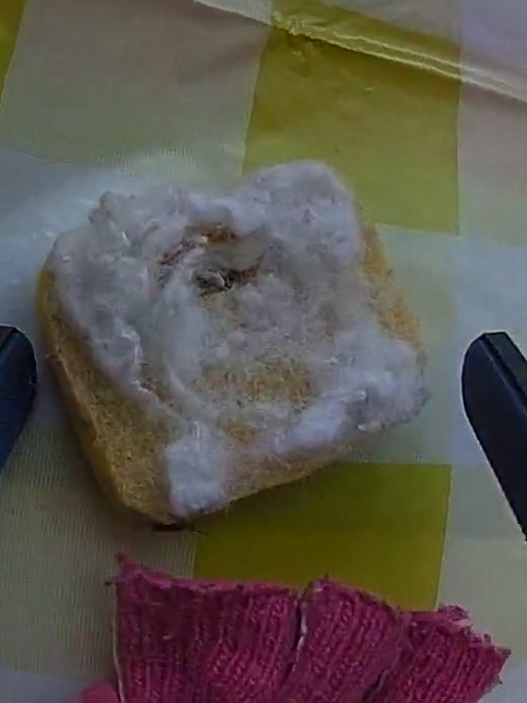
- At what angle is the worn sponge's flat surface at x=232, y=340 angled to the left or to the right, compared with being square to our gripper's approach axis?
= 18° right
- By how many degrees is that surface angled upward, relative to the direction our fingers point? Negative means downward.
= 36
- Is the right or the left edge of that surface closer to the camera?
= left
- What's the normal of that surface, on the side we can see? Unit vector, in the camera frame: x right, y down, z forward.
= [0.29, -0.06, -0.96]
